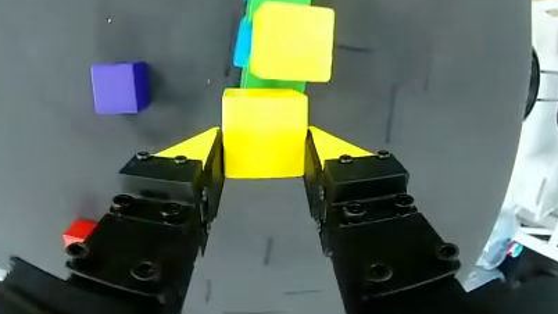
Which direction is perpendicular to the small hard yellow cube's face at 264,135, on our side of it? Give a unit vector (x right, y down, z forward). (0.11, 0.24, -0.96)
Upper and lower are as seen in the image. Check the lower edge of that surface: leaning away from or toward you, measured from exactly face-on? away from me
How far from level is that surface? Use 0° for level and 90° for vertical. 7 degrees
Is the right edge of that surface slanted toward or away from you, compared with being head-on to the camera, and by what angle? 4 degrees away from me
